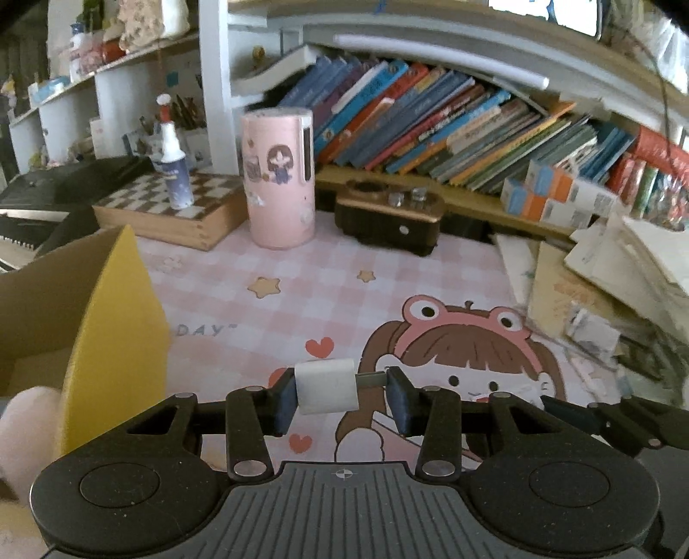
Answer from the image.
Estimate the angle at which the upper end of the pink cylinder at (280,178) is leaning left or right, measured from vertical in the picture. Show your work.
Ends: upper (279,107); lower (283,248)
Result: left by 2 degrees

